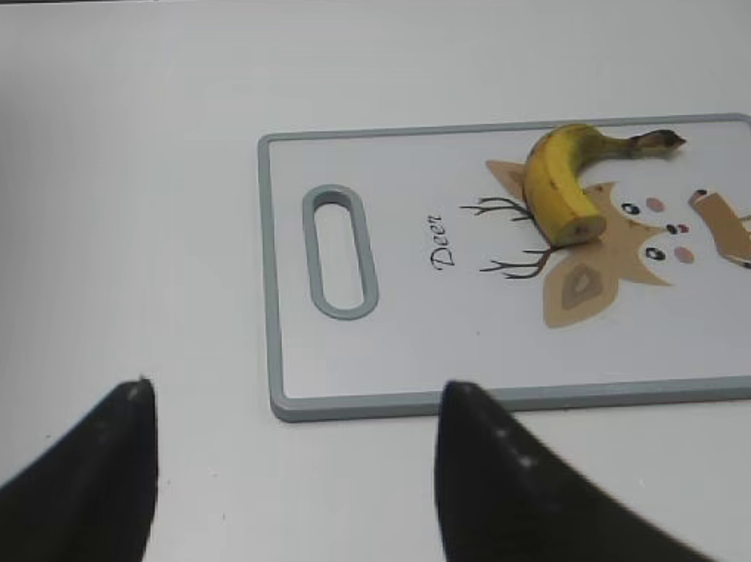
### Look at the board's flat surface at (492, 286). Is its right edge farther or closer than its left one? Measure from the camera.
farther

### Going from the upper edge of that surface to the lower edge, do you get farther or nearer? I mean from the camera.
nearer

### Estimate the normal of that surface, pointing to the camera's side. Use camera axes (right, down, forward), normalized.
[0.08, -0.62, -0.78]

